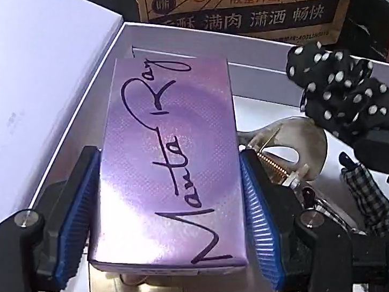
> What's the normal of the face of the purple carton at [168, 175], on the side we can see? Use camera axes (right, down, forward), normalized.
x=0.08, y=-0.39, z=-0.92
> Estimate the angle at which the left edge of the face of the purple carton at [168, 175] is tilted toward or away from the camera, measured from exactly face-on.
1 degree toward the camera
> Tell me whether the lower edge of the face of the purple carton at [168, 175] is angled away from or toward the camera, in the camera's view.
toward the camera
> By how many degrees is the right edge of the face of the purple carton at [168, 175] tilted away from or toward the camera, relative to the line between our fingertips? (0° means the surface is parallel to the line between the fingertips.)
0 degrees
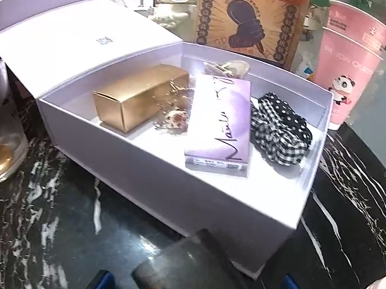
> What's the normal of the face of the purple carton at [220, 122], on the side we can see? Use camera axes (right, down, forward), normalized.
x=0.00, y=-0.45, z=-0.89
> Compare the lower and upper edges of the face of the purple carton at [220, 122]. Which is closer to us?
the lower edge
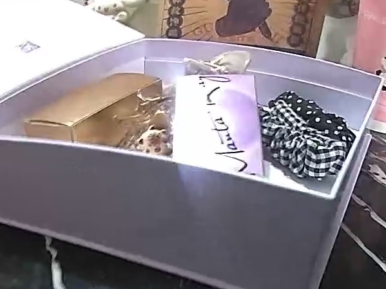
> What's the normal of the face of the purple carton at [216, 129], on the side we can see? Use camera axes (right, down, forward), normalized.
x=0.00, y=-0.64, z=-0.77
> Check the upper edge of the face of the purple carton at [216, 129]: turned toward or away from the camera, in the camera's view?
away from the camera
